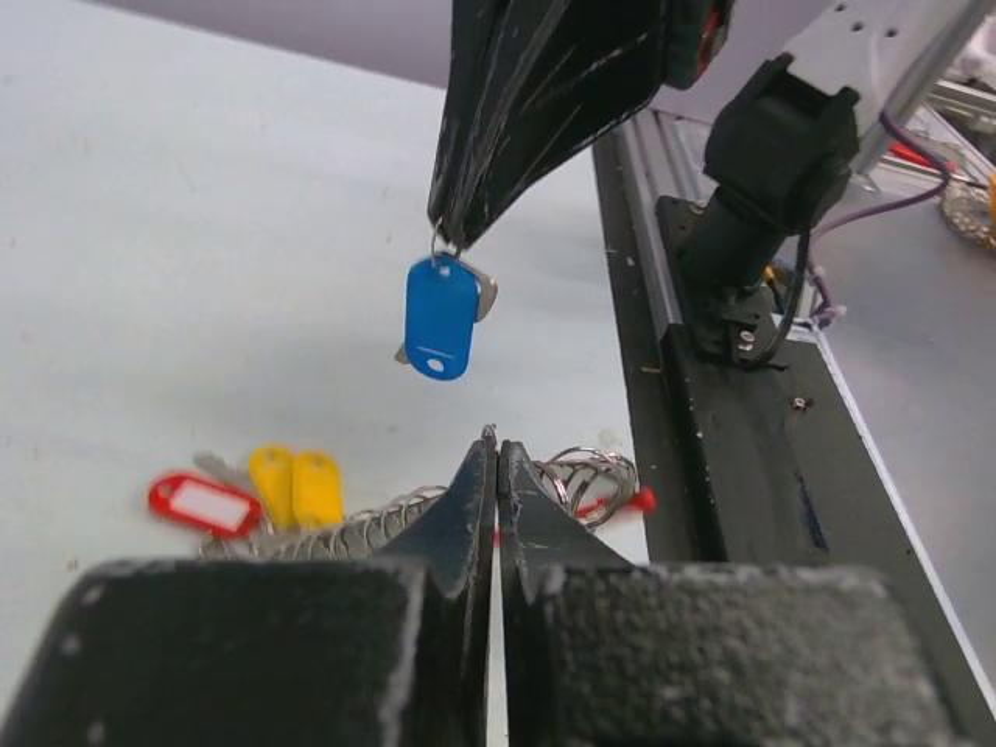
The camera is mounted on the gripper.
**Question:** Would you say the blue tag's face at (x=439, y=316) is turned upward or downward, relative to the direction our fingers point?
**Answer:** Up.

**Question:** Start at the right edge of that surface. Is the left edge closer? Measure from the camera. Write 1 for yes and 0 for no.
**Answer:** 0

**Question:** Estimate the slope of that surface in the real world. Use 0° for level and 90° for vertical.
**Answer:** 72°.

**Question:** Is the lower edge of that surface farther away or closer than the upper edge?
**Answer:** Farther away.

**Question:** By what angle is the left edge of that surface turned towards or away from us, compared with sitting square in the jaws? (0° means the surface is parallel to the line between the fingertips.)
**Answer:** Away by 4°.

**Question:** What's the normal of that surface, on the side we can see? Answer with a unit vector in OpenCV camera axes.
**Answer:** x=-0.08, y=0.46, z=-0.88

